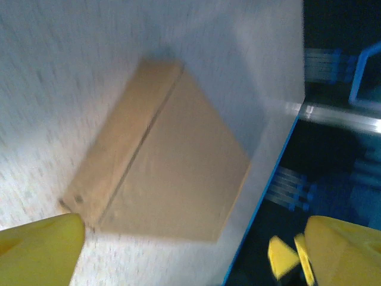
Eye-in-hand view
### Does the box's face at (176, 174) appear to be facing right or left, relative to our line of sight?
Right.

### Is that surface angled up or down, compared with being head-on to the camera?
Down.

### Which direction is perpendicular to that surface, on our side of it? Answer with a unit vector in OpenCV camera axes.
[0.78, 0.28, -0.56]

